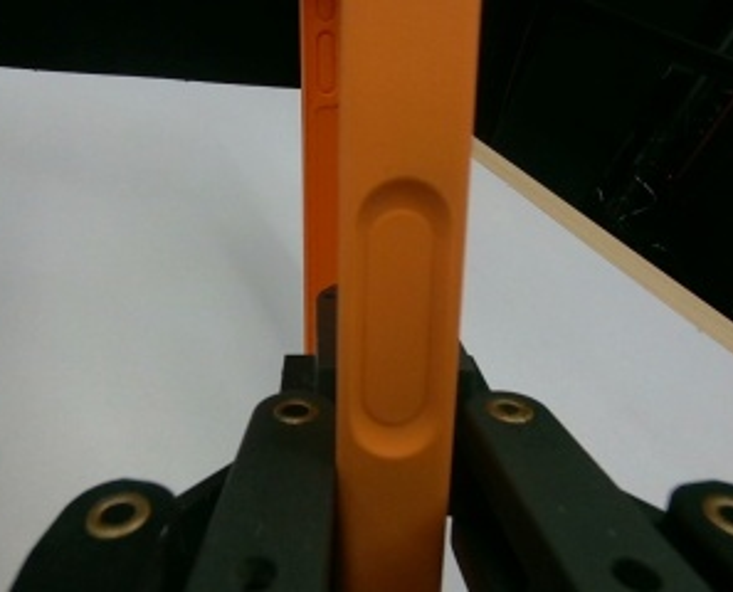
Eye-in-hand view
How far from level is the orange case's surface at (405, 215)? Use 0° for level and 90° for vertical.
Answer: 71 deg
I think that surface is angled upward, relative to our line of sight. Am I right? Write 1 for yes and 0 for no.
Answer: 0
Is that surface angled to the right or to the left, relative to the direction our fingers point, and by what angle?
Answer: 4 deg left
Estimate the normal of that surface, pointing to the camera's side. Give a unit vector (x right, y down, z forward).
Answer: (0.00, 0.30, -0.96)
